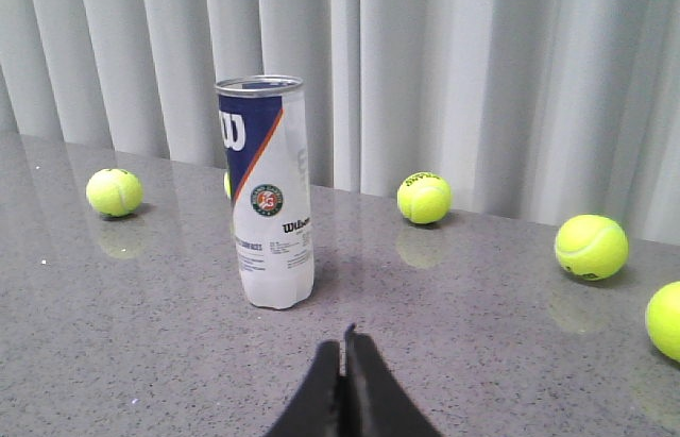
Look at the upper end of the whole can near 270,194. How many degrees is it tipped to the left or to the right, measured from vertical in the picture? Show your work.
Ends: upper 260,75; lower 279,308
Result: 4° to the left

